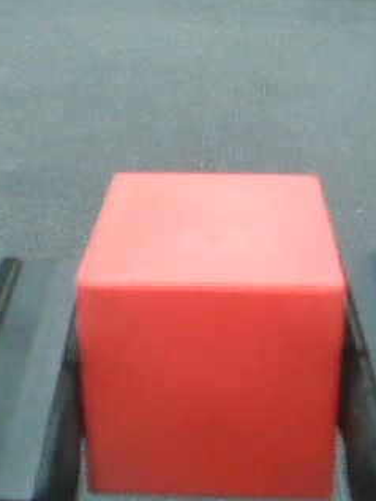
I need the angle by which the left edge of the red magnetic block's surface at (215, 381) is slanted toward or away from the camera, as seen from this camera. Away from the camera by 1°
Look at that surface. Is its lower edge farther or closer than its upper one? Farther
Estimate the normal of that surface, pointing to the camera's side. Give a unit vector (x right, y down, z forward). x=-0.04, y=0.55, z=-0.84
